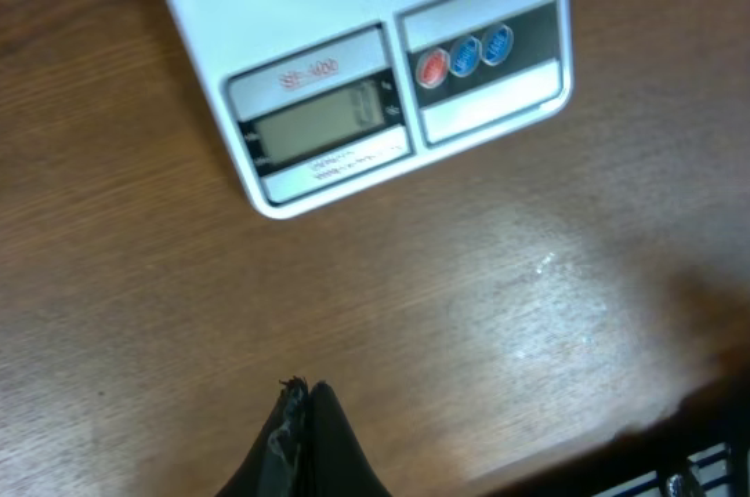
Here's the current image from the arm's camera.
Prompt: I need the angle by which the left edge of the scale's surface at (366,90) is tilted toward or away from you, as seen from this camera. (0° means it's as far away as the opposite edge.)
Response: toward me by 17°

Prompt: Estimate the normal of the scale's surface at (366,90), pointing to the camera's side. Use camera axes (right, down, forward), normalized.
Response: [0.31, 0.35, -0.88]

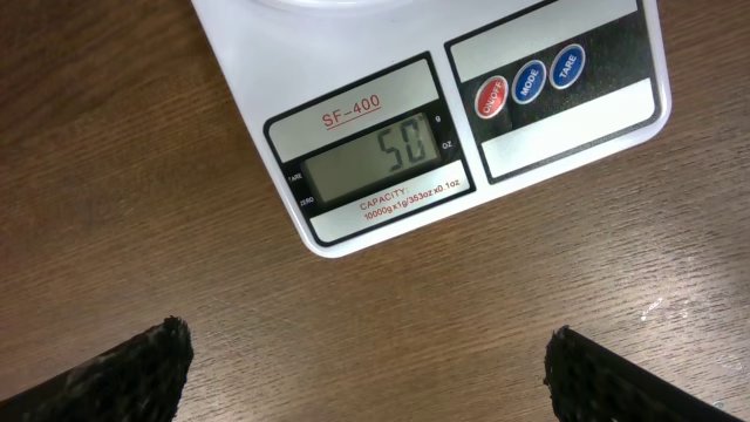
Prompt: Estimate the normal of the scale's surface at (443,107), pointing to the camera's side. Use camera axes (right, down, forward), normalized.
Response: [-0.01, 0.27, -0.96]

